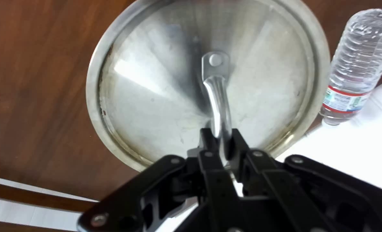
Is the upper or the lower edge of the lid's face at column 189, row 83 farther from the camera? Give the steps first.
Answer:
Normal (right, down, forward): (0.08, 0.57, -0.82)
Result: Lower.
